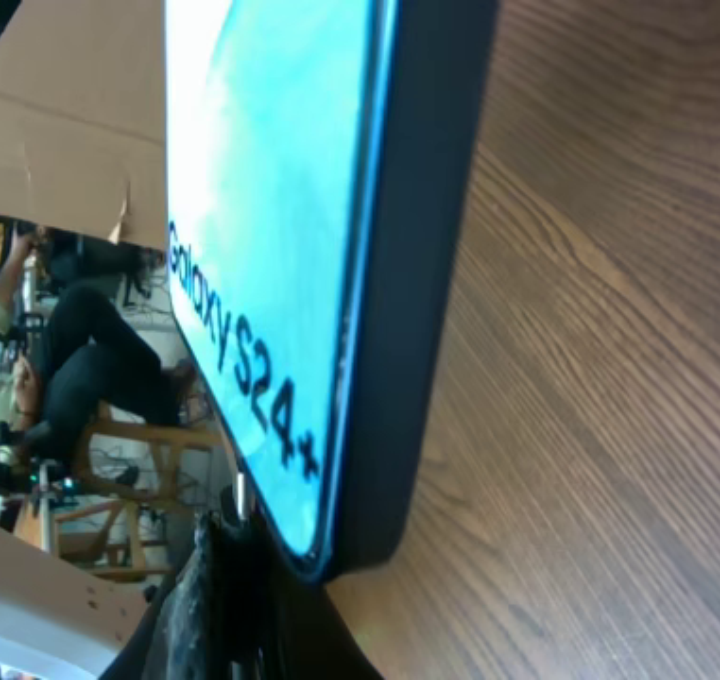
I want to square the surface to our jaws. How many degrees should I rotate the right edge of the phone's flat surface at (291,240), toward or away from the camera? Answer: turn it away from the camera by 71 degrees
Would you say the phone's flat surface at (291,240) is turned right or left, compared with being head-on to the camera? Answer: left
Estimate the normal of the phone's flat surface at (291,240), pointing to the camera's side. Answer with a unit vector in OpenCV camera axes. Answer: [-0.89, 0.04, -0.46]
